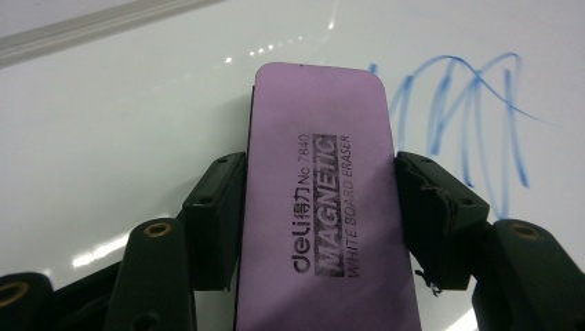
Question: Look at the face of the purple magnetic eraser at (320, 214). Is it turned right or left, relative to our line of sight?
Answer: right

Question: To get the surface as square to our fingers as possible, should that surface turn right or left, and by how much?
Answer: turn it left by 8 degrees

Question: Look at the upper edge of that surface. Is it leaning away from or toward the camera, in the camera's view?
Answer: away from the camera

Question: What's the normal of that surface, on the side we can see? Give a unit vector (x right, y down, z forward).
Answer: (0.10, -0.41, -0.91)

